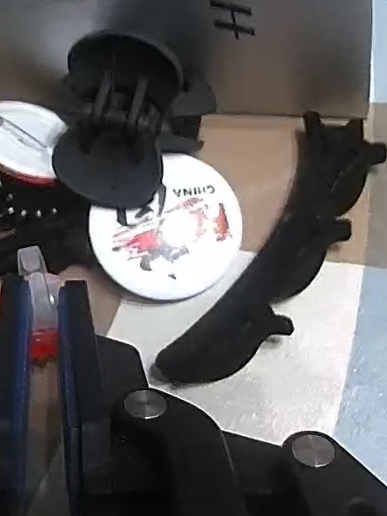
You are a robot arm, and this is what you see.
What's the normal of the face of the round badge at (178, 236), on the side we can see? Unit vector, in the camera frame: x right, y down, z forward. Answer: x=0.18, y=-0.23, z=-0.96
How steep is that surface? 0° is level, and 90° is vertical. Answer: 27°
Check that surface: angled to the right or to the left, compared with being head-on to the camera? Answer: to the right
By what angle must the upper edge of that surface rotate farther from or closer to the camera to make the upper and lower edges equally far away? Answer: turn it 16° closer to the camera
